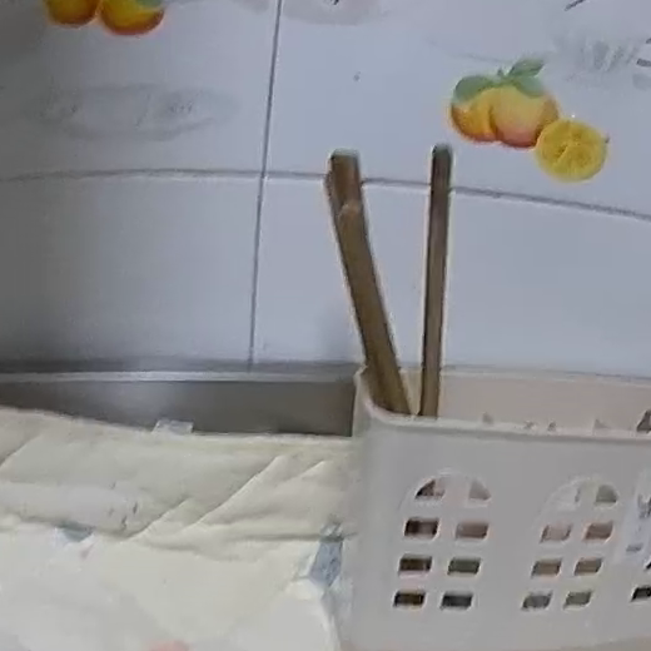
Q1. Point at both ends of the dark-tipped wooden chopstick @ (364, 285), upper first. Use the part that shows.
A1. (335, 153) and (393, 417)

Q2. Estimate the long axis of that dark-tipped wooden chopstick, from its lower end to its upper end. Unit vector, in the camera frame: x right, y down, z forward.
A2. [-0.22, -0.91, -0.36]

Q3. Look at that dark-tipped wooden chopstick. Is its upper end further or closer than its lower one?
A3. Closer

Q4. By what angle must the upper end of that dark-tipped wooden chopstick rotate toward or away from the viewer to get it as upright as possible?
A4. Turn it away from the viewer by 7 degrees

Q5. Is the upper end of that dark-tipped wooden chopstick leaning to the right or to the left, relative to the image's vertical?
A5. Left

